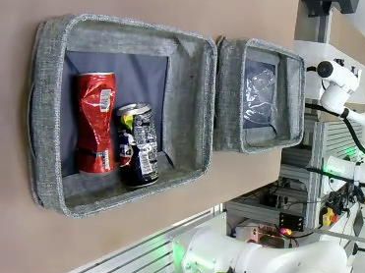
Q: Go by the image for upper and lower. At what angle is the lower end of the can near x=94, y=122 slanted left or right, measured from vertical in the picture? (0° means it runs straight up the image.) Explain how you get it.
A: Ends: lower x=93, y=173; upper x=99, y=73
Result: 3 degrees left
